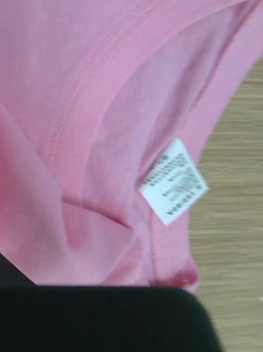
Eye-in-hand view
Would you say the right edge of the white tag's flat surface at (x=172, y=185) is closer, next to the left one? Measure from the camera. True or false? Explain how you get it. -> Normal (right, down, forward): (0.53, 0.32, -0.79)
Result: False
